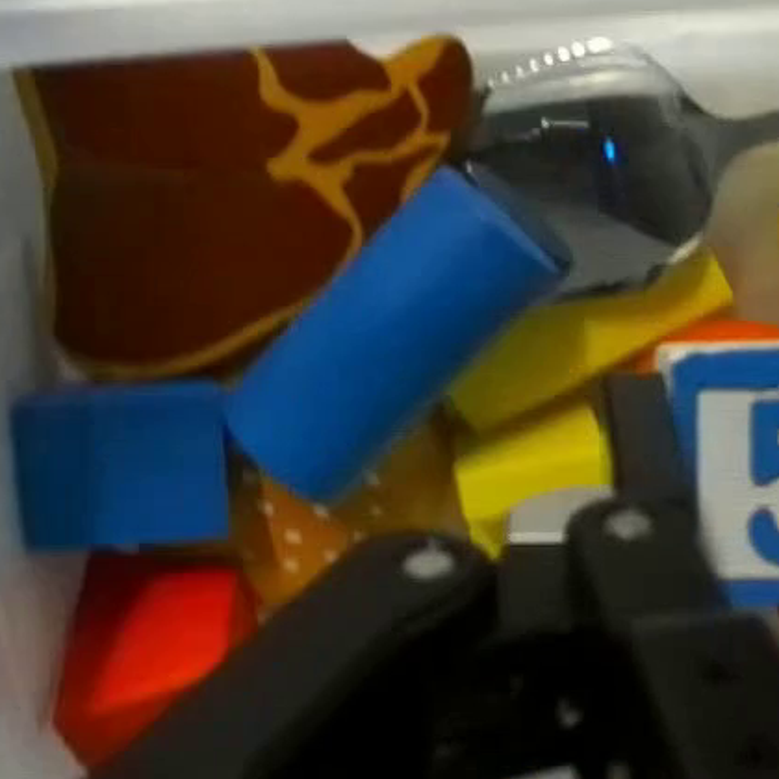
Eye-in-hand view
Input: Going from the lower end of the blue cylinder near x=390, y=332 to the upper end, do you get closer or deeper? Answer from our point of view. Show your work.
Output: Ends: upper x=513, y=198; lower x=264, y=471
Axis, lower to upper (right, down, forward): [0.66, -0.73, -0.19]
Result: Closer
